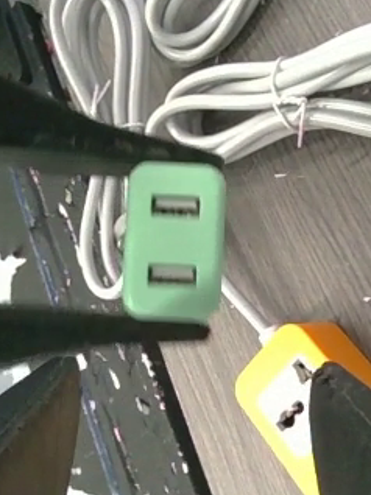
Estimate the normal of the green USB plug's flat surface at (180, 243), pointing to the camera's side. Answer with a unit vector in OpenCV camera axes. [-0.02, -0.04, -1.00]
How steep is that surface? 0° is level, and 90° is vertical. 42 deg.
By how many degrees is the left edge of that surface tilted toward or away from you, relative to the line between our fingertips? 0 deg.
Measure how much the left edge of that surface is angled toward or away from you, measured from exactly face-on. 1 deg away from me.
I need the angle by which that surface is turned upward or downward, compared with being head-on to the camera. 3 deg upward.
